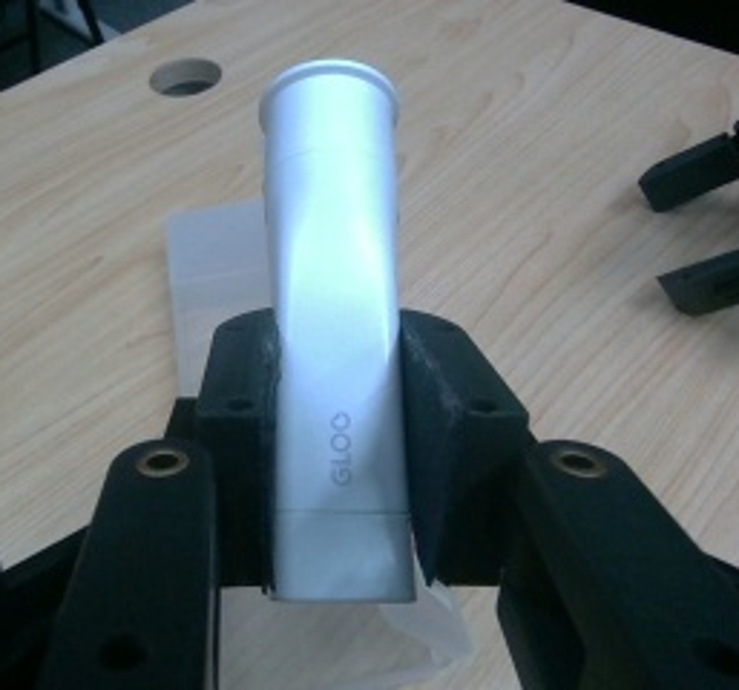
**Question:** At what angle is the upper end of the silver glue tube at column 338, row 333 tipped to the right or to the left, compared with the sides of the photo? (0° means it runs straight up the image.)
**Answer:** 1 deg to the left.

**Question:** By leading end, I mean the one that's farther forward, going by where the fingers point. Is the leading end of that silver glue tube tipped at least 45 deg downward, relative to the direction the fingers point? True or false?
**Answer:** False.

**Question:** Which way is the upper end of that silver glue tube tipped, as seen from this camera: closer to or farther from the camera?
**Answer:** Farther from the camera.

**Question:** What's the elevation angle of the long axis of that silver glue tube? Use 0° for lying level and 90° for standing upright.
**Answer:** 19 deg.

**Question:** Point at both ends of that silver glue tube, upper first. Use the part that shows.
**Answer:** column 332, row 60 and column 343, row 602

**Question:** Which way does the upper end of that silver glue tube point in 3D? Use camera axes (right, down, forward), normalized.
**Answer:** x=-0.03, y=-0.95, z=0.31

